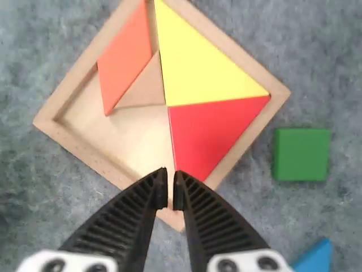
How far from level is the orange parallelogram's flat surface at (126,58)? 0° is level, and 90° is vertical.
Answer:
1 degree
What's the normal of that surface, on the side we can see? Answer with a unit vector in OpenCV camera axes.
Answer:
(0.01, 0.10, -1.00)
